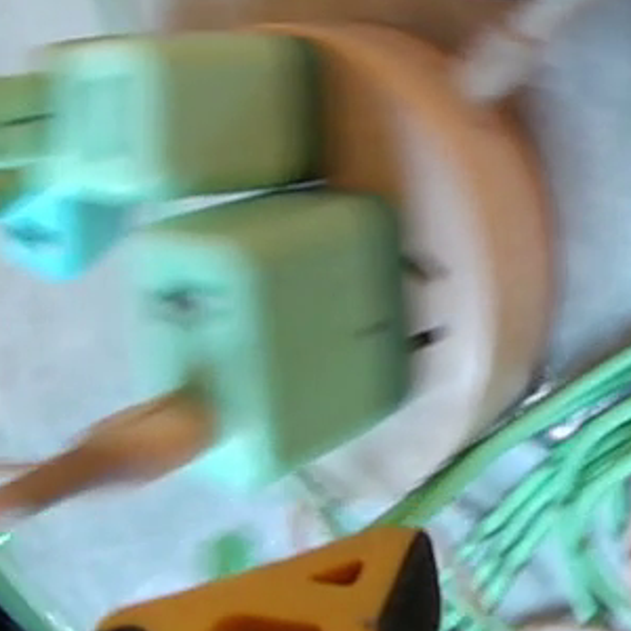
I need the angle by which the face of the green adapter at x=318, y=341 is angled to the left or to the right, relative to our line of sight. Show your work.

Normal (right, down, forward): (0.75, 0.08, -0.66)
Result: 49° right.

